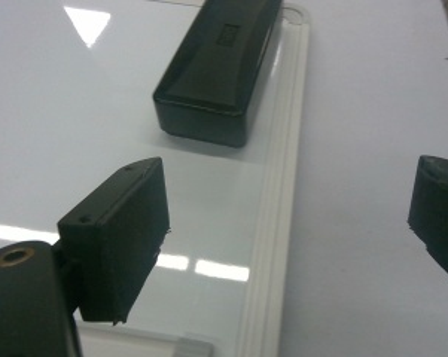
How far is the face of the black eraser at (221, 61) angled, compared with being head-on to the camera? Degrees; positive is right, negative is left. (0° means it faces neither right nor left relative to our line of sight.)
-4

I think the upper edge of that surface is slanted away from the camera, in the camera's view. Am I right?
Yes.

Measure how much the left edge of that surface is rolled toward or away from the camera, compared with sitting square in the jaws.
Toward by 3 deg.

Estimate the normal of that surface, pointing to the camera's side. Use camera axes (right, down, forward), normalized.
(-0.05, -0.52, -0.85)

